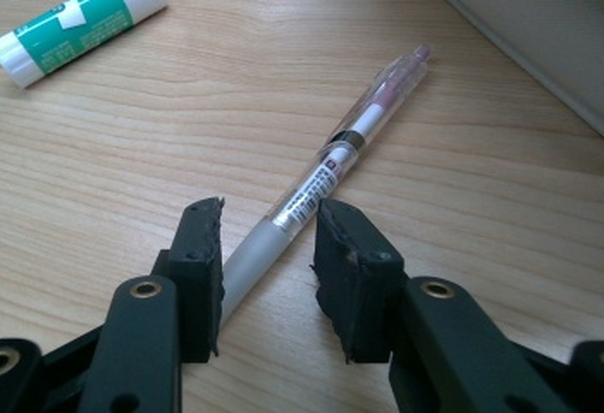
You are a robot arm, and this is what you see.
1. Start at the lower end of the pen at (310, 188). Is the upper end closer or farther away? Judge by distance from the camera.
Farther away
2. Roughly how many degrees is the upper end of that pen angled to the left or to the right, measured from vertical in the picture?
39 degrees right
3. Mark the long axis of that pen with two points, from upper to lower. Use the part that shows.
(425, 45) and (209, 313)
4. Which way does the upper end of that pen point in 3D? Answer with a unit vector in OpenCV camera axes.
[0.57, -0.73, 0.38]
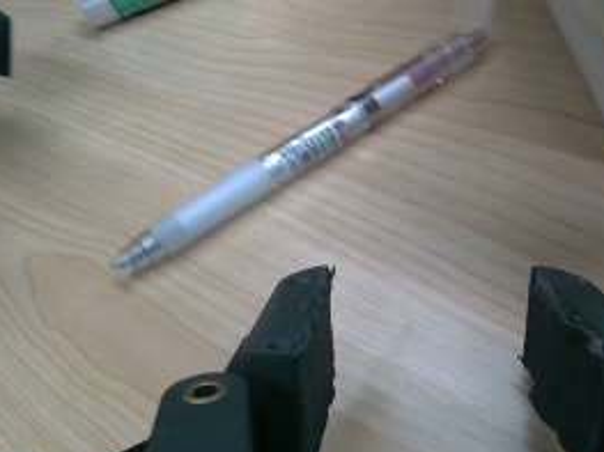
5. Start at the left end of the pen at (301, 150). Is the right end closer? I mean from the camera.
No
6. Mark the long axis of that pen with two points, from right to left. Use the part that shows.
(486, 33) and (115, 269)
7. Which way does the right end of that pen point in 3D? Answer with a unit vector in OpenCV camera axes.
[0.81, -0.56, 0.17]
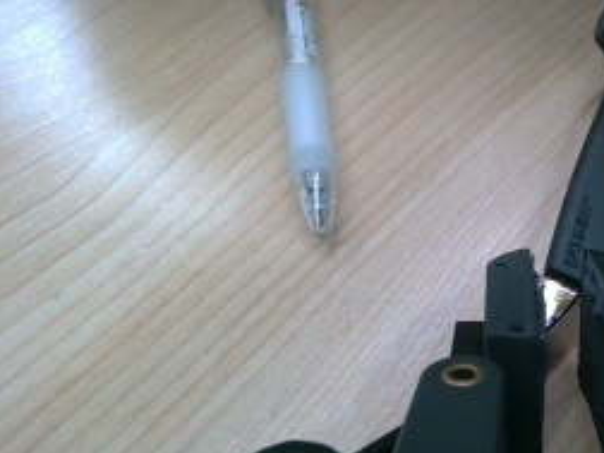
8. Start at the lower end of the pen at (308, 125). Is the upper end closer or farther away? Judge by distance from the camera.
Farther away
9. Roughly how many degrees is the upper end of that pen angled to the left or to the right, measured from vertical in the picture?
7 degrees left
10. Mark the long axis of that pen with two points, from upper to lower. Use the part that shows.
(294, 0) and (321, 236)
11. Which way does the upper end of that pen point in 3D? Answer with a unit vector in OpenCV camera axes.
[-0.06, -0.82, 0.57]
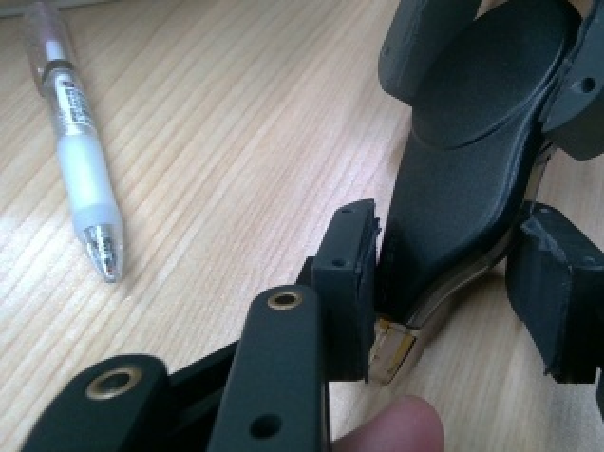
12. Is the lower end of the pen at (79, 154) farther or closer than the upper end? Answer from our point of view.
Closer
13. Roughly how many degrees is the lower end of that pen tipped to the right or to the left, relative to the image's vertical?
16 degrees right
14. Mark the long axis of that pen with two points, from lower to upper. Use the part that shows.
(116, 281) and (33, 2)
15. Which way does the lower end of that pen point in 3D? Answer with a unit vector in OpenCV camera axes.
[0.41, 0.74, -0.53]
